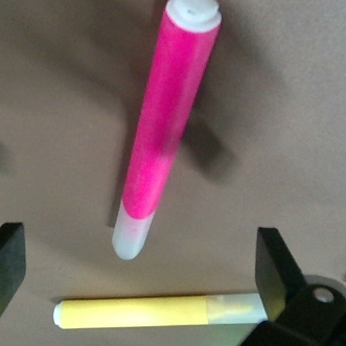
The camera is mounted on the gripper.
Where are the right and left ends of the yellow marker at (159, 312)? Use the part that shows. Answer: (264, 307) and (53, 316)
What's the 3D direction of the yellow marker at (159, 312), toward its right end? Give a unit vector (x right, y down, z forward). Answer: (0.98, -0.10, -0.19)
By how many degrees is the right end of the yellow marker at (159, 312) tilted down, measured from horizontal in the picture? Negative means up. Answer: -2
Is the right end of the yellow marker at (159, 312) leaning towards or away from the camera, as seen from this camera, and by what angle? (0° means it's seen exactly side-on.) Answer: 14° towards
